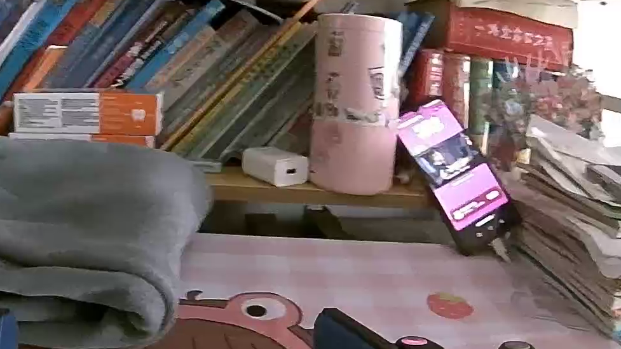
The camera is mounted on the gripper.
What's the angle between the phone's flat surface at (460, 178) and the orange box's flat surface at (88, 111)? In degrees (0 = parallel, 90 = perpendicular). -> 40 degrees.
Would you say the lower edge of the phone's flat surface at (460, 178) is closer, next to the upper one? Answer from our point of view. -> Yep.
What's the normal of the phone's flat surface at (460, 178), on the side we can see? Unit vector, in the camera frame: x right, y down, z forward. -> [-0.06, -0.42, -0.90]
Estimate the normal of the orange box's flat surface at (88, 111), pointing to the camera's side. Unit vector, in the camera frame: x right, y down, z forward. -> [0.21, 0.21, -0.95]
